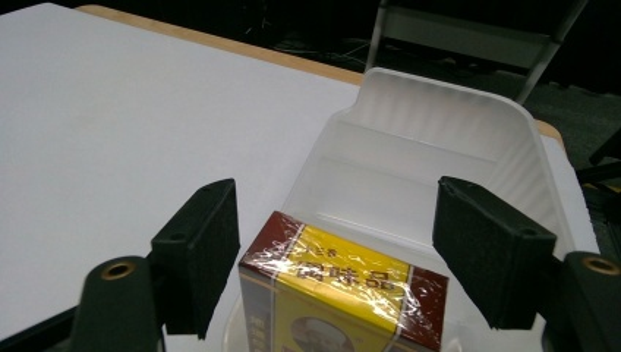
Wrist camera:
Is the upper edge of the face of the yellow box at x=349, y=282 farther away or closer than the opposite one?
Farther away
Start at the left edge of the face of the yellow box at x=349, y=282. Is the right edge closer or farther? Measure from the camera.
Farther
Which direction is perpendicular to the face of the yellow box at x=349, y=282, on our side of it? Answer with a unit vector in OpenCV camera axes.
(0.09, -0.69, -0.72)
